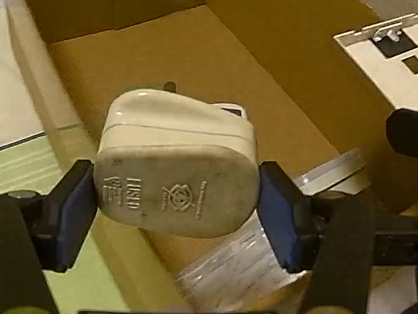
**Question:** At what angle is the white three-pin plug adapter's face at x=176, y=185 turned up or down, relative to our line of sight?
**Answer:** 24 deg down

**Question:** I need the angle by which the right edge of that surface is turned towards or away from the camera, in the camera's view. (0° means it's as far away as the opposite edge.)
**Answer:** 3 deg towards the camera

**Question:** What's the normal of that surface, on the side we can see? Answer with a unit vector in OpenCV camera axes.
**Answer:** x=0.01, y=0.36, z=-0.93

